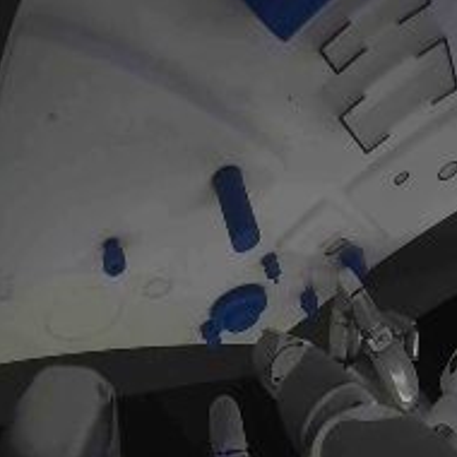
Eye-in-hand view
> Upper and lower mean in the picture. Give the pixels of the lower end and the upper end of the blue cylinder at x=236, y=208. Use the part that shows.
x=249, y=248 and x=223, y=167
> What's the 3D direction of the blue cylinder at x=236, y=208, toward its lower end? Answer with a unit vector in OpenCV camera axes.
(0.31, 0.80, -0.51)
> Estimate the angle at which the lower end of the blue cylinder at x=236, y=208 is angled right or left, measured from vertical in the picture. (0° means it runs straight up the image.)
18° right
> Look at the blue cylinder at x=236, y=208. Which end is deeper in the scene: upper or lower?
upper
